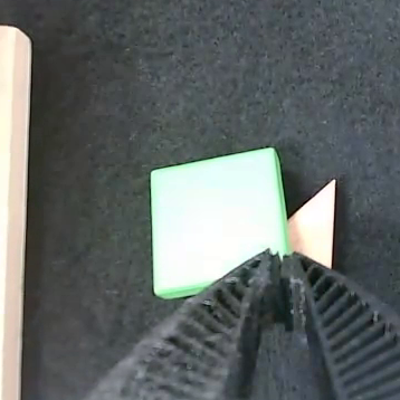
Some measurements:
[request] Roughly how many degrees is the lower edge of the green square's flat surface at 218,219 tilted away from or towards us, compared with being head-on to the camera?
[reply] 17 deg towards us
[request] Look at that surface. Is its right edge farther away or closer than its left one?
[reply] Closer
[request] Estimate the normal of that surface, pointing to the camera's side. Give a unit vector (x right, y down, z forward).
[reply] [-0.32, -0.31, -0.90]
